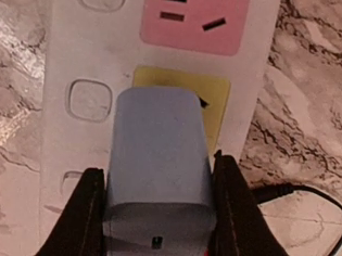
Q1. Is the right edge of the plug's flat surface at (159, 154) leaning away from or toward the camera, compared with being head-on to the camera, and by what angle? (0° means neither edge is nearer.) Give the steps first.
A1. Normal (right, down, forward): (0.08, -0.73, -0.68)
Result: away from the camera by 5°

